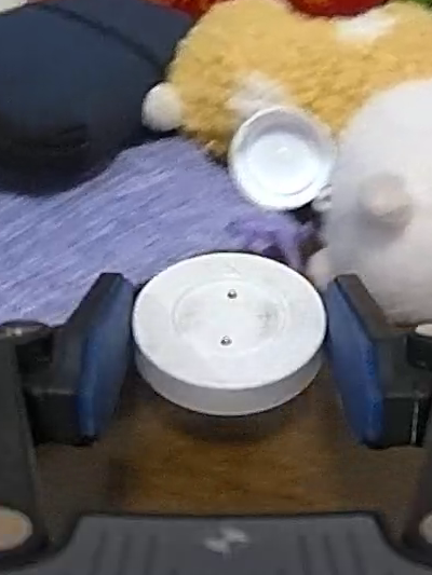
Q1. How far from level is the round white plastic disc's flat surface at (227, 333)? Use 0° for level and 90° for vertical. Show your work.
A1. Normal (right, down, forward): (-0.01, -0.75, -0.66)
Up: (0.08, -0.77, -0.64)
Result: 6°.

